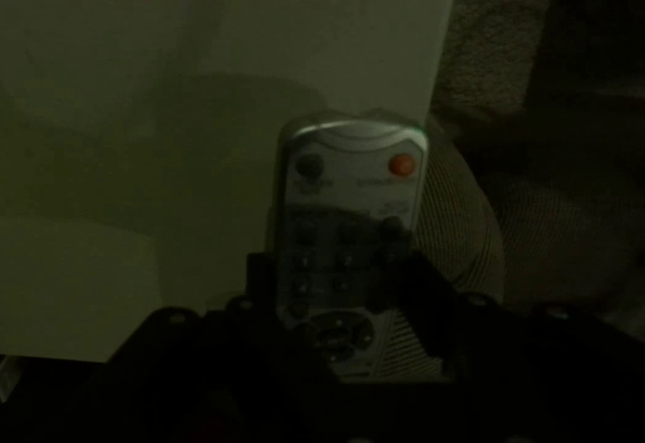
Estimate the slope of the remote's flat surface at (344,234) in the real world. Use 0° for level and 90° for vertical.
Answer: 16°
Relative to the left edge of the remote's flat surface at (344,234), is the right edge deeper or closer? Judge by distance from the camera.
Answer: deeper
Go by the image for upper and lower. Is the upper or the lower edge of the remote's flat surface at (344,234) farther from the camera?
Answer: the lower edge
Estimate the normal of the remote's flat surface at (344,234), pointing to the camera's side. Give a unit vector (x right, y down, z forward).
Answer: (0.23, 0.33, -0.91)
